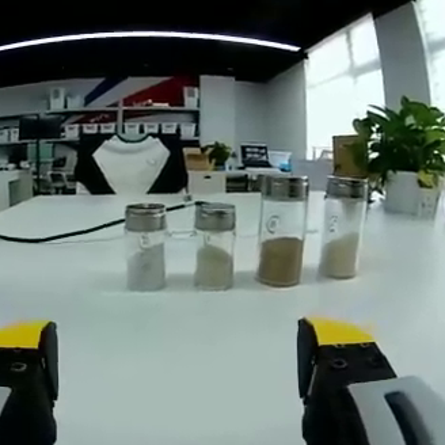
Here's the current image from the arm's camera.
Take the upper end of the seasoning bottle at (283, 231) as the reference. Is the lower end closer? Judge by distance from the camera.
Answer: Nope.
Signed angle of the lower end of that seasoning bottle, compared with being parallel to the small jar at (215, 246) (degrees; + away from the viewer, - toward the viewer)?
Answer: -3
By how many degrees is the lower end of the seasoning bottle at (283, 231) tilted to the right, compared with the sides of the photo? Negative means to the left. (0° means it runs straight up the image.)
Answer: -7
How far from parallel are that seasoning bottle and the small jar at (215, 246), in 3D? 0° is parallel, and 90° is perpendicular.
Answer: 4 deg.
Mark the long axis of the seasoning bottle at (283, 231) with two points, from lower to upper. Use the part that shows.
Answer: (275, 286) and (288, 176)
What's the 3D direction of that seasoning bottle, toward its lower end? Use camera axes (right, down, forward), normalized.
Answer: (-0.07, 0.98, 0.20)
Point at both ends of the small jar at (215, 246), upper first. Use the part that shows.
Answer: (215, 202) and (214, 290)
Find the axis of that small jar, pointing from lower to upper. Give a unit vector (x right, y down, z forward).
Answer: (0.01, -0.97, -0.23)
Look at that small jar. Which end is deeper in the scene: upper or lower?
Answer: Lower.
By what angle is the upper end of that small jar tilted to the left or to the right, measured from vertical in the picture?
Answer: 1 deg right.
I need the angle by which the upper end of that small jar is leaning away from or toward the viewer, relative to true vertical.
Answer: 1 deg toward.
